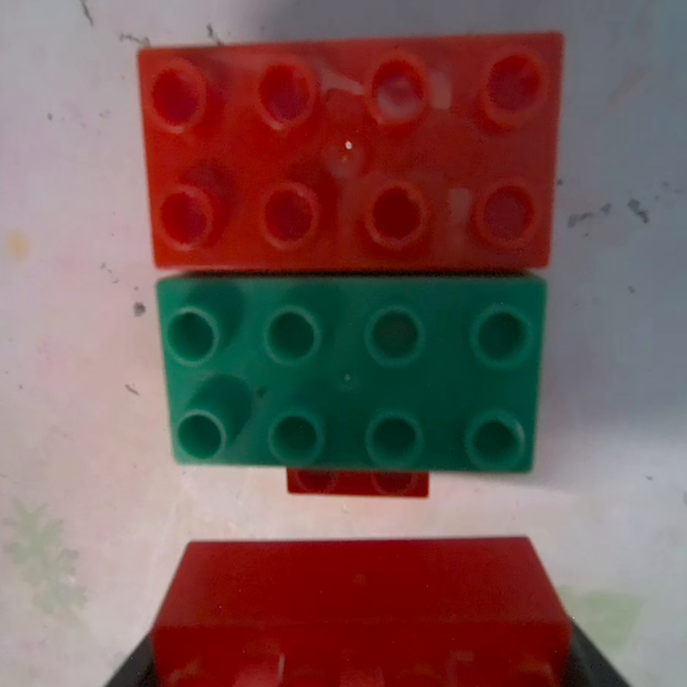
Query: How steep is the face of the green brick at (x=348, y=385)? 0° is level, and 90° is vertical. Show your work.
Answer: Normal (right, down, forward): (-0.07, 0.23, -0.97)
Up: (-0.09, 0.25, -0.96)
Result: 2 deg.
